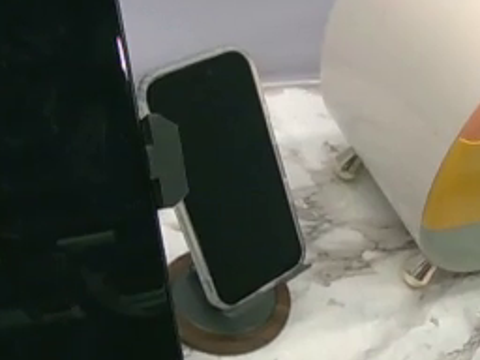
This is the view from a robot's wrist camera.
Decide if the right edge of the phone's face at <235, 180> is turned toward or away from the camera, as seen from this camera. Away from the camera.
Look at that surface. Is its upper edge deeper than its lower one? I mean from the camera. No.
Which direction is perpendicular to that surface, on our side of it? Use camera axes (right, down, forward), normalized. [0.58, 0.12, -0.81]
